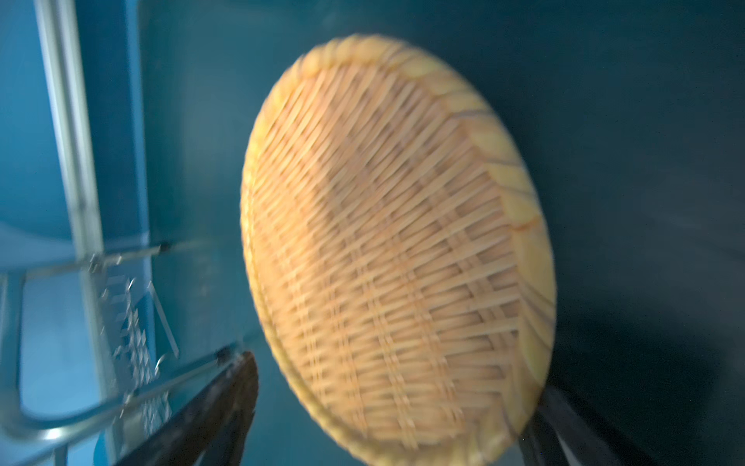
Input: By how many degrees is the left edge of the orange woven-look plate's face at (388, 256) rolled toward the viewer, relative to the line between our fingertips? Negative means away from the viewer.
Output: -38
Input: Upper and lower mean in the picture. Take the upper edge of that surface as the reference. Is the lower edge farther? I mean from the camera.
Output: yep
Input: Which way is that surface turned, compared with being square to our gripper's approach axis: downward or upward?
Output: upward
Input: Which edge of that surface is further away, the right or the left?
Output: the left edge
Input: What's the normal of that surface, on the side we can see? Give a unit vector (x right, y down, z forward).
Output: (-0.63, 0.12, -0.77)
